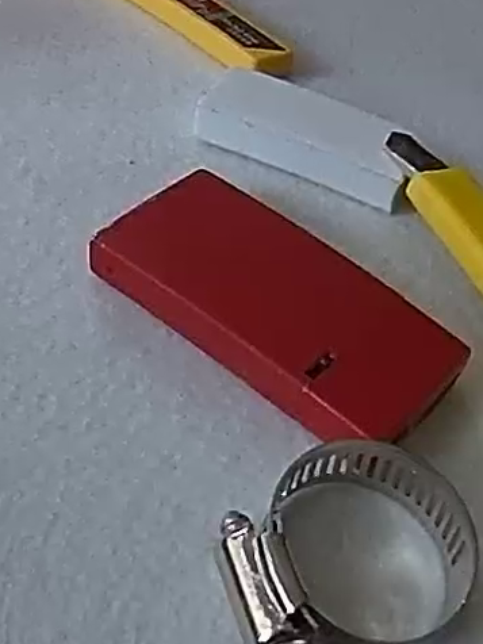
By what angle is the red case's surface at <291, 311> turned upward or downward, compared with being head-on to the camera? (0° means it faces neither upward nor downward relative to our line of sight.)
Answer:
43° upward
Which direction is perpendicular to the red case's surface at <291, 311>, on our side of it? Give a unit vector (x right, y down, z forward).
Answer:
(0.15, -0.66, -0.73)
